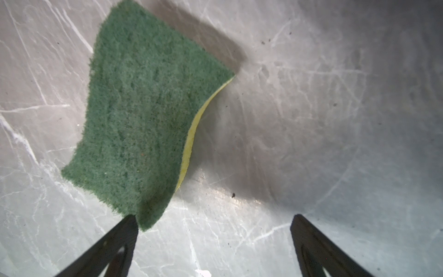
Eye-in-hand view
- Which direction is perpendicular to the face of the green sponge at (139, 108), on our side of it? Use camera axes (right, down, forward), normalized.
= x=-0.13, y=0.21, z=-0.97
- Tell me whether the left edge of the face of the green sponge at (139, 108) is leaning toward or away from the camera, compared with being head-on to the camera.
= Away.
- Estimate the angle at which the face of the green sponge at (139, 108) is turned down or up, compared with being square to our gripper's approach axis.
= Up by 16 degrees.
